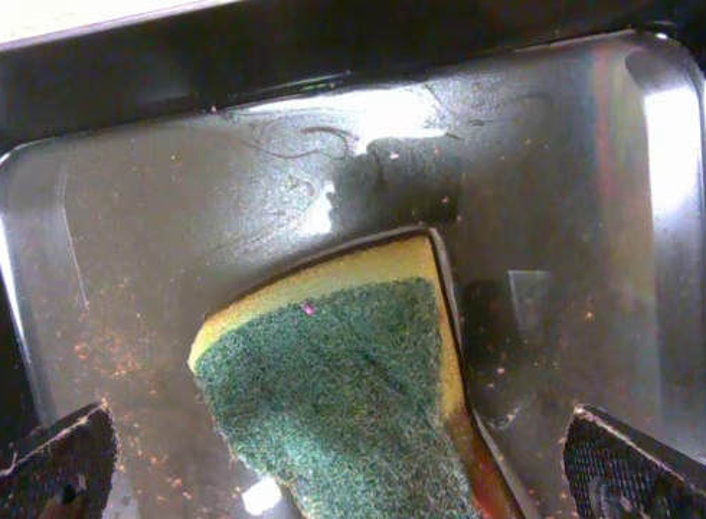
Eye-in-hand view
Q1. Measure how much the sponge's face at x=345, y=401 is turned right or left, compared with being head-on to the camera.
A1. 6 degrees left.

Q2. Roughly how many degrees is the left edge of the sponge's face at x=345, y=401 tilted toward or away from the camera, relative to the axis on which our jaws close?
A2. 6 degrees away.

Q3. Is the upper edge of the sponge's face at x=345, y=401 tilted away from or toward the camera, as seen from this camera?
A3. Toward.

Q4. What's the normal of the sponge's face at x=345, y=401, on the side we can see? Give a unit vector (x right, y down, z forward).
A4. (-0.07, 0.10, -0.99)

